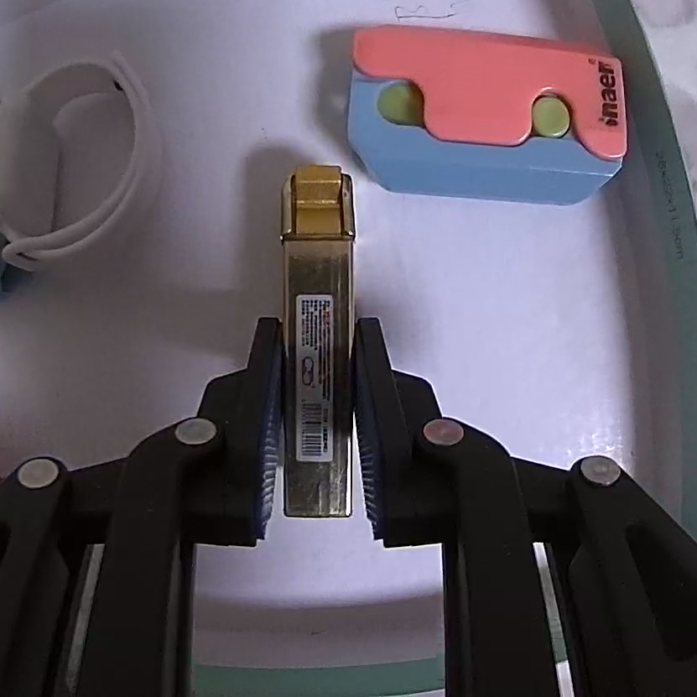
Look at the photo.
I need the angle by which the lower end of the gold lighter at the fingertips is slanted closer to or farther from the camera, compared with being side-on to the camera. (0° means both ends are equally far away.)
Farther from the camera by 3°.

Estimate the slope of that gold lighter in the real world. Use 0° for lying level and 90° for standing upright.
4°.

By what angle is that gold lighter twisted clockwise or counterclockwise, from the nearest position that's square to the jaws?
0°.

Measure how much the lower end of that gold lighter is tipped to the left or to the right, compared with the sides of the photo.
0°.

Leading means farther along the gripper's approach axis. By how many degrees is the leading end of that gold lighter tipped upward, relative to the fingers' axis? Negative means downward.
62

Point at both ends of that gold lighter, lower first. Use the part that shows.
(x=316, y=517) and (x=319, y=164)

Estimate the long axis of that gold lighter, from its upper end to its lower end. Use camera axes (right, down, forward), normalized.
[0.00, 1.00, 0.06]

